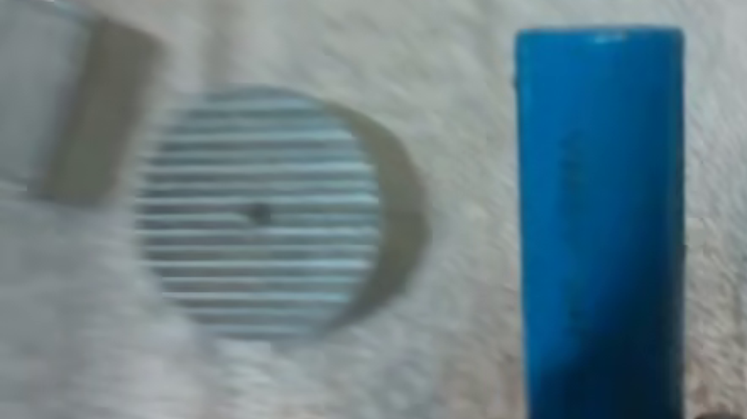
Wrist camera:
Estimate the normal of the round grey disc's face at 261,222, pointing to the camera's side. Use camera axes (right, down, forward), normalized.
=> x=-0.34, y=0.05, z=-0.94
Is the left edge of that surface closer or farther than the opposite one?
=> Farther.
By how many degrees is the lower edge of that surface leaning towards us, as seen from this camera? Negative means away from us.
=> -4
